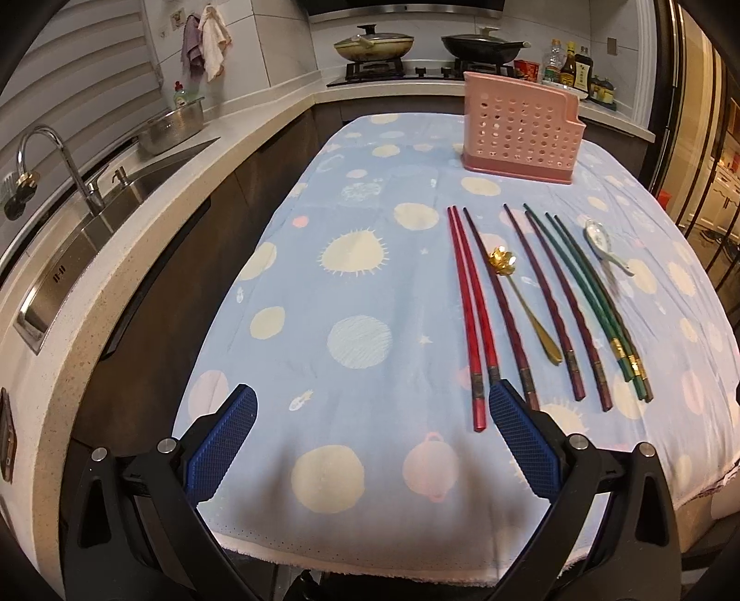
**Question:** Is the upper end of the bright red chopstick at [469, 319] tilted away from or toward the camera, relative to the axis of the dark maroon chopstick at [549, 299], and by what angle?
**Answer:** 0°

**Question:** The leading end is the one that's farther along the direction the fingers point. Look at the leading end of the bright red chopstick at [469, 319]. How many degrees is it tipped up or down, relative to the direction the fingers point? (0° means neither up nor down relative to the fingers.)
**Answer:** 36° up

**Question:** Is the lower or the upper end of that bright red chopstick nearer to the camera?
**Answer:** the lower end

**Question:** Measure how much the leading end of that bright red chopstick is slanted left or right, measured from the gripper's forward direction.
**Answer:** 6° right

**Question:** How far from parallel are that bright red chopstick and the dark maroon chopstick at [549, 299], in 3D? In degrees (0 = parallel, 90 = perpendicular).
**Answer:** 2°

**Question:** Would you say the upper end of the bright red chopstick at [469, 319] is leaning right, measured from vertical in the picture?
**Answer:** no

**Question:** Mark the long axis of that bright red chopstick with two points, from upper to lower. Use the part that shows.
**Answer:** [448, 207] and [480, 431]

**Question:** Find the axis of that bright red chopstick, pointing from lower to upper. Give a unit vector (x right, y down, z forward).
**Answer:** [0.09, -0.78, 0.62]

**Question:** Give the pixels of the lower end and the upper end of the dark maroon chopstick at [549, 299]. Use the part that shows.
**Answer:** [581, 400] and [504, 203]

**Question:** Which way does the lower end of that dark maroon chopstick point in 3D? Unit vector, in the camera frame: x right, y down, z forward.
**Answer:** [-0.06, 0.77, -0.63]

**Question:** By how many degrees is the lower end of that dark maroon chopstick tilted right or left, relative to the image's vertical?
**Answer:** 21° right

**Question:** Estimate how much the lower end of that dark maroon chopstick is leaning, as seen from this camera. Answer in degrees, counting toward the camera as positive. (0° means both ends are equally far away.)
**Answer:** 38

